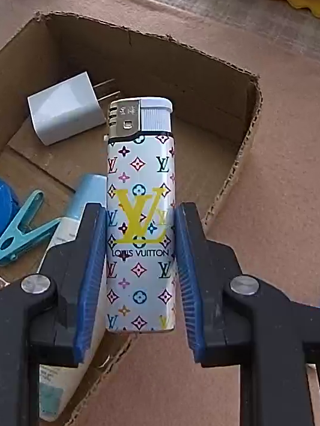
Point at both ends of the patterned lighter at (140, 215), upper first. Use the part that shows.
(141, 97) and (140, 333)
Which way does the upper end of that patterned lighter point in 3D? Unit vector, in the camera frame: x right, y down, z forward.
[0.00, -1.00, 0.02]
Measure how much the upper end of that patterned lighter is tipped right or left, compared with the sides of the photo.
0 degrees
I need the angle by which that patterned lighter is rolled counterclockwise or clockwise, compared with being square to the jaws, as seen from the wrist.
0 degrees
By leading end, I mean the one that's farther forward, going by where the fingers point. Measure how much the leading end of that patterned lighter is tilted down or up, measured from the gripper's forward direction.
up by 59 degrees
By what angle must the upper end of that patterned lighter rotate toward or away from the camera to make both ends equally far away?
turn it toward the camera by 1 degree
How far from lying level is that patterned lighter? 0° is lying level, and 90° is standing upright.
17 degrees
